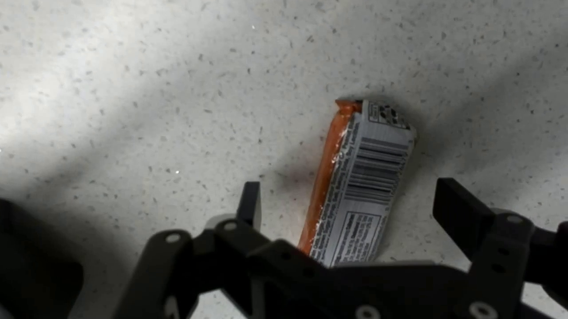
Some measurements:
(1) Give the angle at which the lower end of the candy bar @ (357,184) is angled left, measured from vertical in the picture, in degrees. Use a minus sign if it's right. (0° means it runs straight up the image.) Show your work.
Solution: Ends: lower (331,267); upper (382,101)
Result: 17
